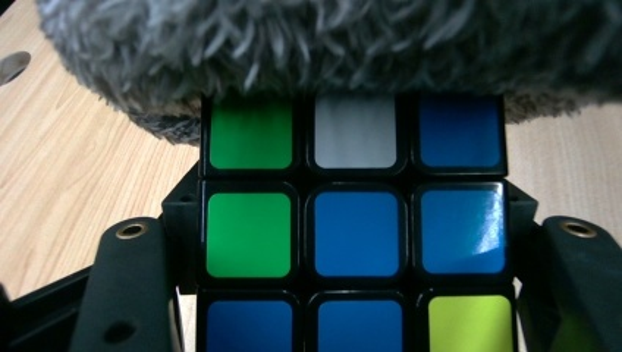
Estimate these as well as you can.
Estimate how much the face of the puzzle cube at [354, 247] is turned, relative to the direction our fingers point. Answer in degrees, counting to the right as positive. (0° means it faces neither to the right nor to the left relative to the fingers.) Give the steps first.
Normal (right, down, forward): (-0.03, -0.05, -1.00)
Fingers: (0.00, -0.30, 0.95)
Result: -2

